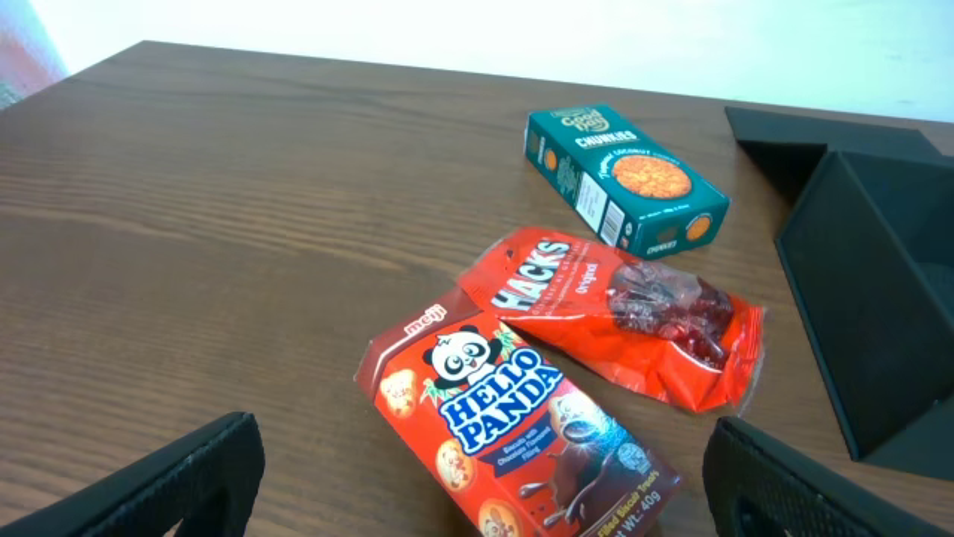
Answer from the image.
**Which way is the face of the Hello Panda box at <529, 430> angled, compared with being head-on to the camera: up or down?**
Up

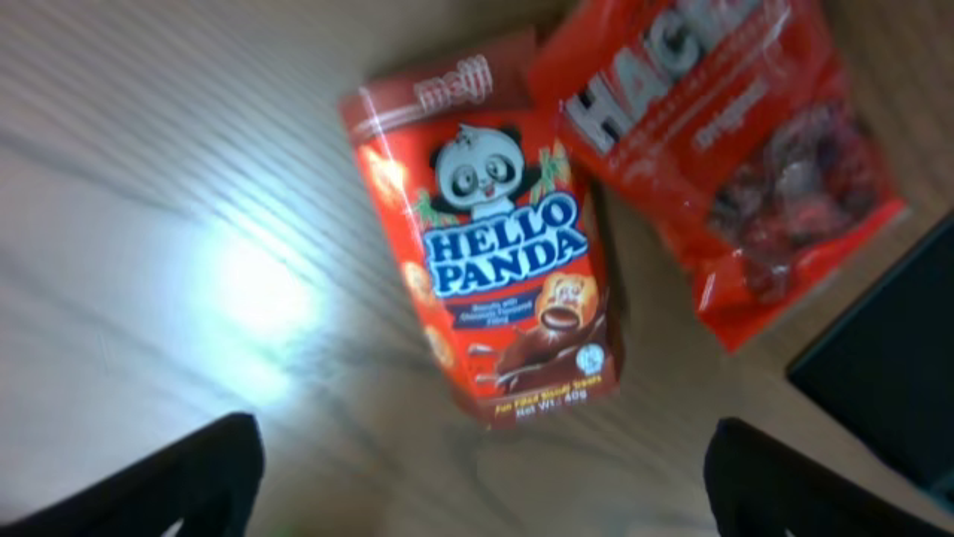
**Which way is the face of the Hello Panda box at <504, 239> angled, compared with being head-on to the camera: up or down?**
Down

